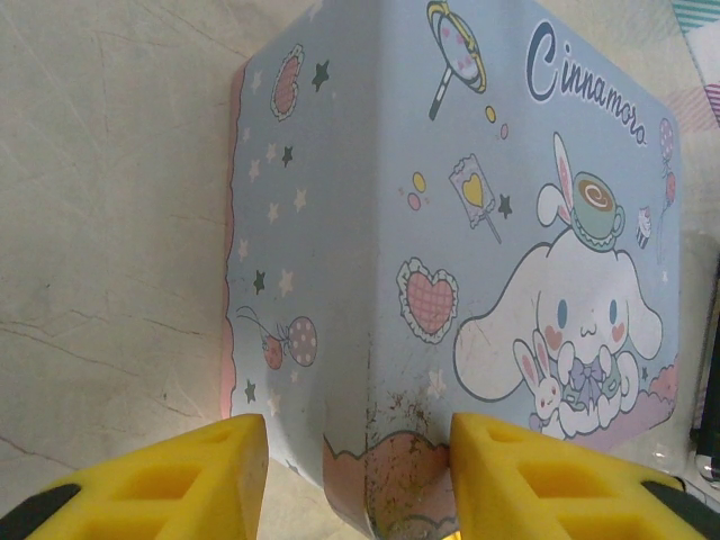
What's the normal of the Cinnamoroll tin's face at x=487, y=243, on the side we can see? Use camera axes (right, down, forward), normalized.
[0.61, -0.03, -0.79]
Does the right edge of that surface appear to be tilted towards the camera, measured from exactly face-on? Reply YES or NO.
NO
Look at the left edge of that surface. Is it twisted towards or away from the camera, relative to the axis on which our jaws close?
towards the camera
